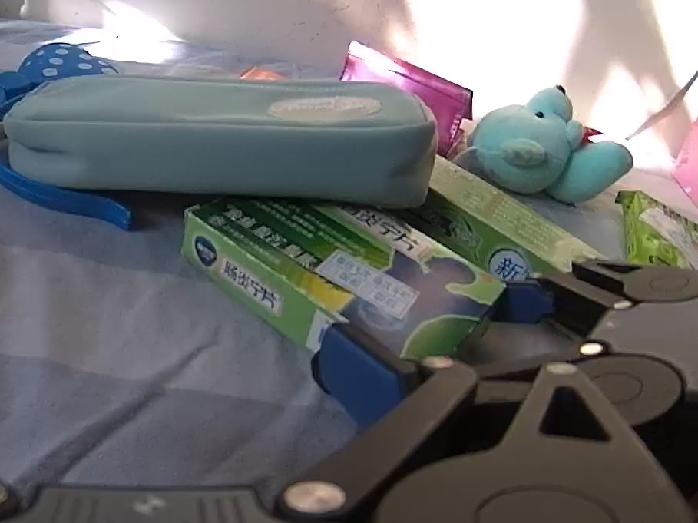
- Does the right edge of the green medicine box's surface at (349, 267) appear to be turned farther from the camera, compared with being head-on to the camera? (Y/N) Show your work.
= Normal (right, down, forward): (0.17, -0.73, -0.66)
Result: Y
